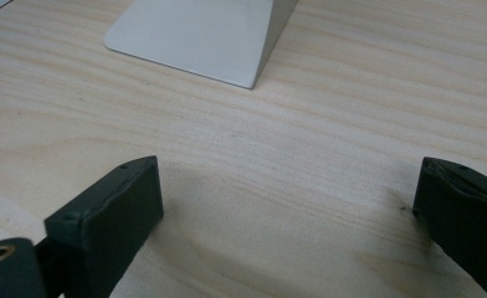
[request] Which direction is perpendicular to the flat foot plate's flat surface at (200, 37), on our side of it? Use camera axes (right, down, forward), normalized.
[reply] x=-0.13, y=-0.41, z=-0.91
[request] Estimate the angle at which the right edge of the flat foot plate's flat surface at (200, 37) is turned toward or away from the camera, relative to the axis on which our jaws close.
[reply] 4° toward
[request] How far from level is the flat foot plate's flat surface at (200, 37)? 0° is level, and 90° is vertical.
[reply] 5°
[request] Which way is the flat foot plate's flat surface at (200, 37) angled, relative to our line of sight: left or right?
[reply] left
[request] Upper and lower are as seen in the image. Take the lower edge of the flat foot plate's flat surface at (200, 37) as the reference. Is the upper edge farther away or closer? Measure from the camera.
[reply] farther away
